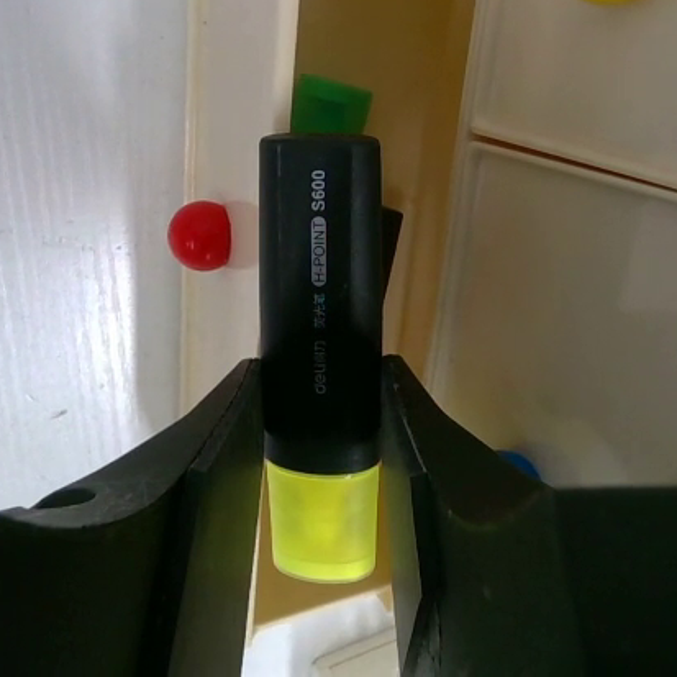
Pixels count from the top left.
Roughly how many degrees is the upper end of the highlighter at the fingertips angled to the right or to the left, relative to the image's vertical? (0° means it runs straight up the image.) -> 1 deg left
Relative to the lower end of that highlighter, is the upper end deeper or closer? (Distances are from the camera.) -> closer
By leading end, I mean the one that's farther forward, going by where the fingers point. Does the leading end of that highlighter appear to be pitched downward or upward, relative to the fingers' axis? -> up
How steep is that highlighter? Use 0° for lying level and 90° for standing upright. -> 12 deg
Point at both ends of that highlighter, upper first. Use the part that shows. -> (322, 135) and (326, 582)
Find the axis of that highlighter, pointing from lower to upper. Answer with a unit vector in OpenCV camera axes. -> (-0.01, -0.97, -0.25)
